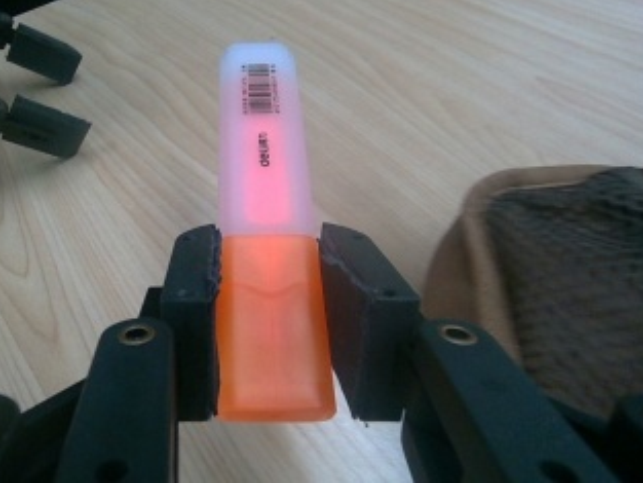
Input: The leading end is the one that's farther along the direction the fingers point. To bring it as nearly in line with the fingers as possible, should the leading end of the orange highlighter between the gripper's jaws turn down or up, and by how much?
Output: turn it down by 45°
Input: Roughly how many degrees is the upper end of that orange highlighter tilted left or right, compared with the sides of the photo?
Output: left by 3°
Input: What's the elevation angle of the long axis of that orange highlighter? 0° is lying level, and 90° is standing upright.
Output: 10°
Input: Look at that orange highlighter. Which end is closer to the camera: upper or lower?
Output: the lower end
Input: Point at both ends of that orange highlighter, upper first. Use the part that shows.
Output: (x=256, y=42) and (x=279, y=421)
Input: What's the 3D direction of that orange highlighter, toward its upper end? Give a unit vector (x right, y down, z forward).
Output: [-0.11, -0.89, 0.44]
